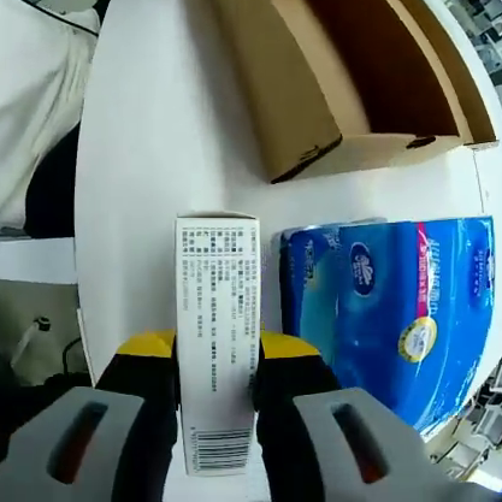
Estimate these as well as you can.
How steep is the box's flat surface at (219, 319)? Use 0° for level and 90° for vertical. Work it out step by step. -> Normal (right, down, forward): [0.23, 0.02, -0.97]
Up: [0.27, 0.03, -0.96]
Result: 2°
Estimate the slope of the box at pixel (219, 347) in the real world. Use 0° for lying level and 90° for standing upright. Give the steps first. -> Ends: upper (219, 213); lower (215, 475)
Axis, lower to upper (right, down, forward): [0.00, -1.00, -0.01]
Up: [0.27, 0.03, -0.96]
Result: 1°
